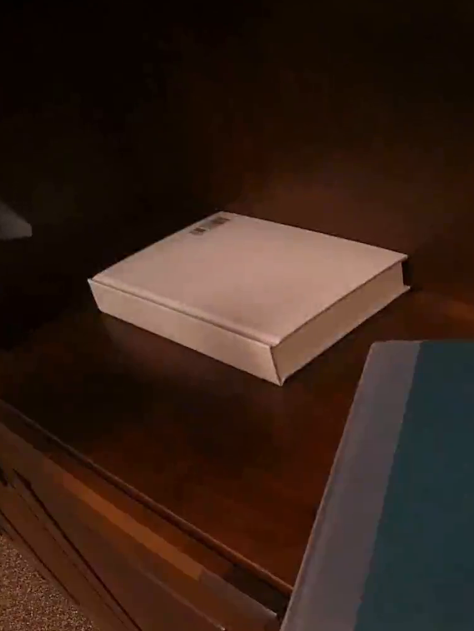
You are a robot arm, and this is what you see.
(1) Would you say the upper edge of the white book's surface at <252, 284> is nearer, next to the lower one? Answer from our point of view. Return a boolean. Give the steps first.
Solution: Normal (right, down, forward): [-0.24, -0.86, -0.45]
Result: false
